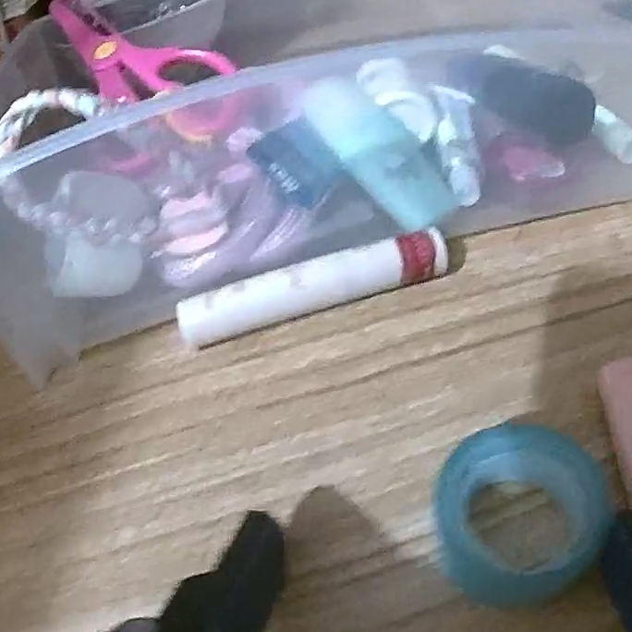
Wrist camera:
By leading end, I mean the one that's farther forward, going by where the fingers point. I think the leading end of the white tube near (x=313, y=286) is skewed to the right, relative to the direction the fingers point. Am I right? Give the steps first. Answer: Ends: right (x=449, y=247); left (x=178, y=330)
Axis, left to right (right, down, forward): x=0.95, y=-0.29, z=0.05
Fingers: x=0.21, y=-0.16, z=0.96
Result: yes
